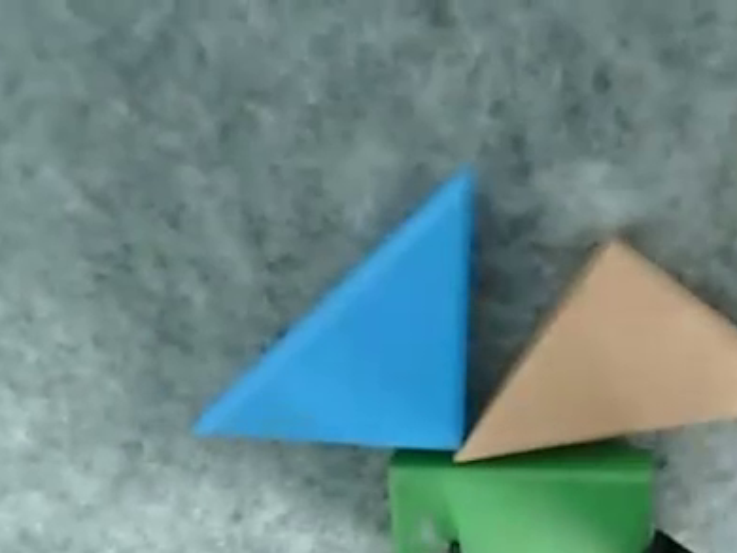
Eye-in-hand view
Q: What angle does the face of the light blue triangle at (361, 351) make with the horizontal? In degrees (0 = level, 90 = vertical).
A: 1°.
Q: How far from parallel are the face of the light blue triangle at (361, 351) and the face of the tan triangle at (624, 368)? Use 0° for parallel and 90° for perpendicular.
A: 2°.
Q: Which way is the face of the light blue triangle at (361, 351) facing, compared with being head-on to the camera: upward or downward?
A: Down.
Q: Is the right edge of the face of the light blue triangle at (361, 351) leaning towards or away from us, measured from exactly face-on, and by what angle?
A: 10° towards.
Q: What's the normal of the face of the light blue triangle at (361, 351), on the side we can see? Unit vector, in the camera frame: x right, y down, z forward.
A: [-0.16, 0.23, -0.96]
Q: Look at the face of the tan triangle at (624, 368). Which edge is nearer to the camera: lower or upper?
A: Upper.
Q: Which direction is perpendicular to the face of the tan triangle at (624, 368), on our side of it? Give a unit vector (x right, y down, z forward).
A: [-0.12, 0.25, -0.96]
